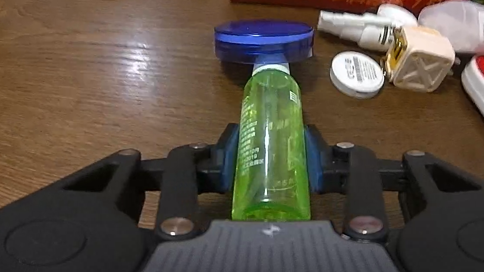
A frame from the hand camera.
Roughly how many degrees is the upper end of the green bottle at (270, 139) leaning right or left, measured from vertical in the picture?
0 degrees
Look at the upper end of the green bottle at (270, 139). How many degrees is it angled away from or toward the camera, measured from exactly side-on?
away by 47 degrees
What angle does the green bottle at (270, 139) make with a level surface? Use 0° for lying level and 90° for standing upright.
9 degrees
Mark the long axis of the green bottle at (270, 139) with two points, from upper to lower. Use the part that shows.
(270, 56) and (270, 221)
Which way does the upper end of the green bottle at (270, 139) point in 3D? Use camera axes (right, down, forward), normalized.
(0.07, -0.72, 0.69)
